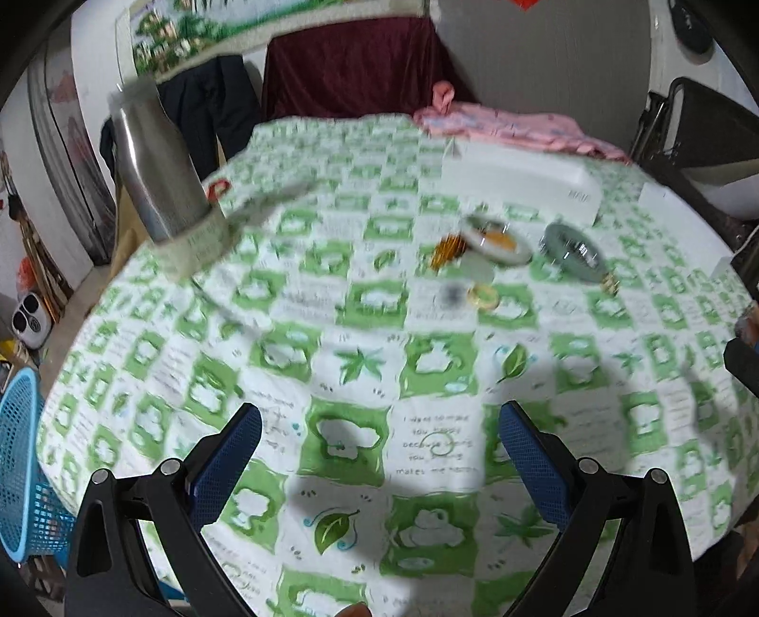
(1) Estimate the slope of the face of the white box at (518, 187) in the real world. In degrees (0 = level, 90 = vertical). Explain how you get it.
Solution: Normal (right, down, forward): [-0.35, 0.70, -0.62]
Up: [-0.07, -0.66, -0.75]
Result: 88 degrees
